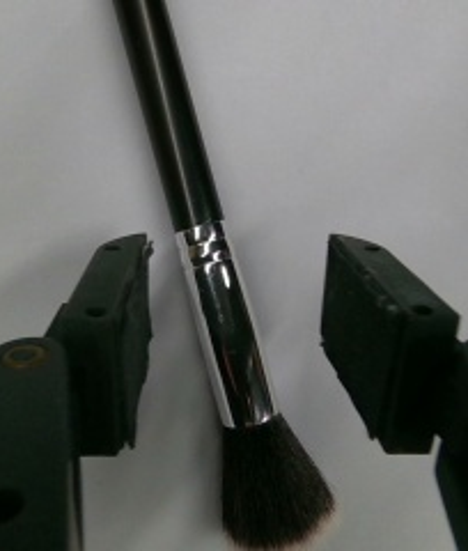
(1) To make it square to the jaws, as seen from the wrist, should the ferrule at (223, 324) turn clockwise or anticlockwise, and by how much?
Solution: Turn it clockwise by 16 degrees
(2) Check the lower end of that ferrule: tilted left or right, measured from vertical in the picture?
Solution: Right
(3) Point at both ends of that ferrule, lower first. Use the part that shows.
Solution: (251, 426) and (197, 225)
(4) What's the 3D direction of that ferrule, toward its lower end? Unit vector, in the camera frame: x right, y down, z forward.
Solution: [0.26, 0.97, 0.01]
